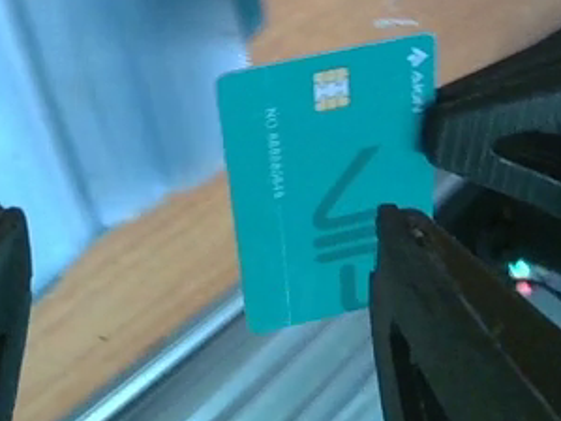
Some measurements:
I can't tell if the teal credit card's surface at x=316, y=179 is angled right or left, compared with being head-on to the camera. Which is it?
right

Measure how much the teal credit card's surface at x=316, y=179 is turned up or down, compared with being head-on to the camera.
down by 36 degrees

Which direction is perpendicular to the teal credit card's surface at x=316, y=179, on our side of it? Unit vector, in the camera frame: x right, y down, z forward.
(0.23, 0.59, -0.77)

